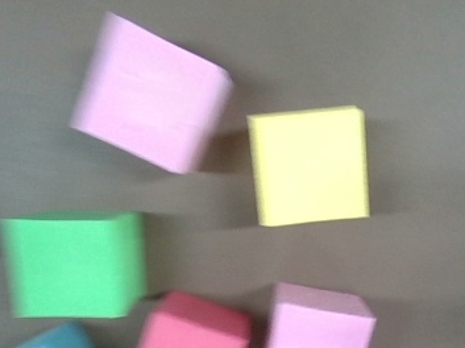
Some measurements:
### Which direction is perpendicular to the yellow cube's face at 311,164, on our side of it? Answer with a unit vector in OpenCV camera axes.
x=-0.06, y=0.03, z=-1.00

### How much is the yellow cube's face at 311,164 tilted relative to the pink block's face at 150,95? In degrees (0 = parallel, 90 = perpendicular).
1 degree

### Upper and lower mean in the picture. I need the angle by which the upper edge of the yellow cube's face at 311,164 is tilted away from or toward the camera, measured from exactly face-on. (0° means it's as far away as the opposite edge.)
0 degrees

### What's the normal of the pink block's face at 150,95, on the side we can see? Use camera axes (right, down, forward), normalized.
x=-0.05, y=0.02, z=-1.00

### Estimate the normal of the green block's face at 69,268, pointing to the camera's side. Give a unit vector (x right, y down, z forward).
x=-0.05, y=0.01, z=-1.00

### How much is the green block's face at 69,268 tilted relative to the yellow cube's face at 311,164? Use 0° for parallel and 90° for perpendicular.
1 degree

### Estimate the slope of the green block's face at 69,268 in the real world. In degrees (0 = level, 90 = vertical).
1 degree

